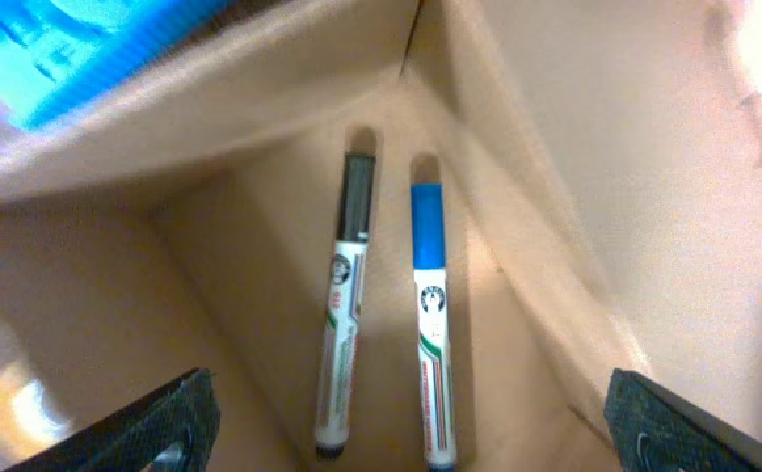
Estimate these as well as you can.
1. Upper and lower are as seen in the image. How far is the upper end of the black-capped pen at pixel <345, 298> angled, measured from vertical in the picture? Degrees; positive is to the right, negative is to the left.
7
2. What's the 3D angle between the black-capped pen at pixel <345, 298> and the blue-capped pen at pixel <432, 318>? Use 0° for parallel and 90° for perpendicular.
10°
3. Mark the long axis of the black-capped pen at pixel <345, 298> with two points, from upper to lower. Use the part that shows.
<362, 153> and <327, 458>
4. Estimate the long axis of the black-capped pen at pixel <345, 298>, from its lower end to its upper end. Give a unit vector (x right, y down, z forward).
(0.12, -0.99, -0.05)
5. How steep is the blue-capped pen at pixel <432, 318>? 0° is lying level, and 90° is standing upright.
2°
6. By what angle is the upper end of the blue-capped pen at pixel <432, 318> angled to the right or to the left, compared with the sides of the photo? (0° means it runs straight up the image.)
To the left by 3°
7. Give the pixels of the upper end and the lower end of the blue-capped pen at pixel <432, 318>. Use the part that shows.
<425, 182> and <441, 471>
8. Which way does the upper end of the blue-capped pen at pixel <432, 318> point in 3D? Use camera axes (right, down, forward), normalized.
(-0.06, -1.00, -0.05)
